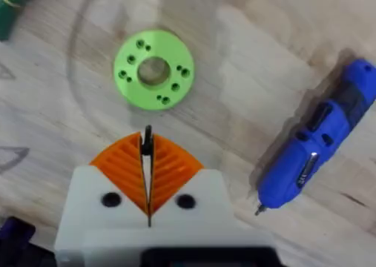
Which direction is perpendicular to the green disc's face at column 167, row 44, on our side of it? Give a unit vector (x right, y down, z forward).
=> [0.14, 0.47, -0.87]
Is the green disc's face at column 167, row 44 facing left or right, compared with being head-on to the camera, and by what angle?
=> Right by 4 degrees.
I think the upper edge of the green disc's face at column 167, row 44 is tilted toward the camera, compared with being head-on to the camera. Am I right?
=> Yes.
